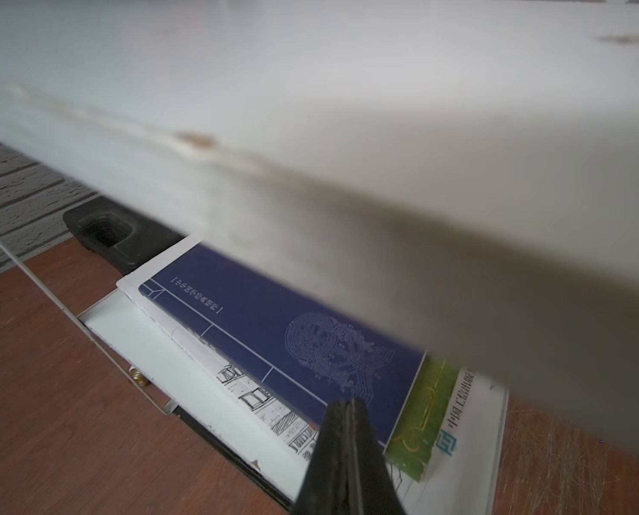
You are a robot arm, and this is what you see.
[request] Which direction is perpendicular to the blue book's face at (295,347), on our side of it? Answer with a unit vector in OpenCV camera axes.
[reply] (-0.12, -0.69, -0.72)
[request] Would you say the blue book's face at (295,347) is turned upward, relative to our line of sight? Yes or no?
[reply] yes
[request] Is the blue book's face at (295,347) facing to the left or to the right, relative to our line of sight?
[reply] left
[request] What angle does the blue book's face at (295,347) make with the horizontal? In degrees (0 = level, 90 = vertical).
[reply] 3°
